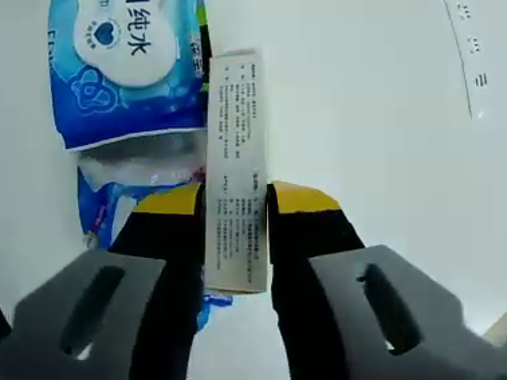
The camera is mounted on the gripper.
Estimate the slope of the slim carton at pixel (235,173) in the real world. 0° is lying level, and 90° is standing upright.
20 degrees
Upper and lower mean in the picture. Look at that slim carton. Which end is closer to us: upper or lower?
the lower end
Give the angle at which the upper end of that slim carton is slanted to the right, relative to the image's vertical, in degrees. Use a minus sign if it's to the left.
1
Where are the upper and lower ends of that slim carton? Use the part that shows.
(237,48) and (233,294)
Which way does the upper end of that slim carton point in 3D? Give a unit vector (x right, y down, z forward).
x=-0.01, y=-0.99, z=0.12
